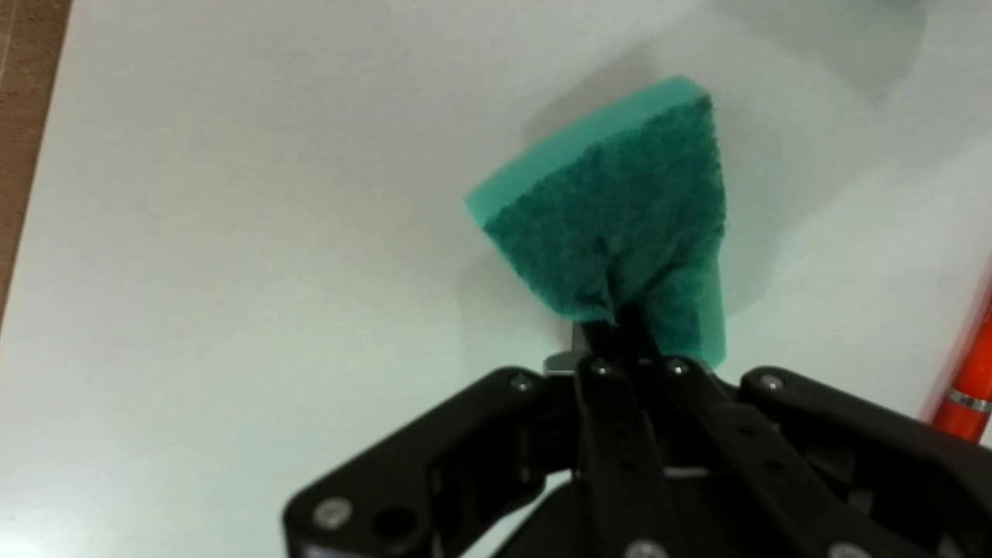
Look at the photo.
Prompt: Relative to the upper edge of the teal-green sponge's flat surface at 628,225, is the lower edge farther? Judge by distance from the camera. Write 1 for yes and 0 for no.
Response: 1

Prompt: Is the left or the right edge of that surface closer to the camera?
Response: the left edge

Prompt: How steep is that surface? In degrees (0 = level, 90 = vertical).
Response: 7°

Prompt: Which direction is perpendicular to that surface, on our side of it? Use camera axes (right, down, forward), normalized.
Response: x=0.14, y=0.42, z=-0.90

